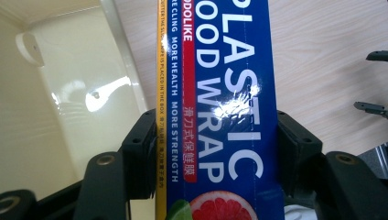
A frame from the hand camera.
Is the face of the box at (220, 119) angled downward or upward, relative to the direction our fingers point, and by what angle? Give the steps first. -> Normal (right, down, forward): [0.08, -0.19, -0.98]
Fingers: [0.00, -0.30, 0.95]
Result: 28 degrees upward
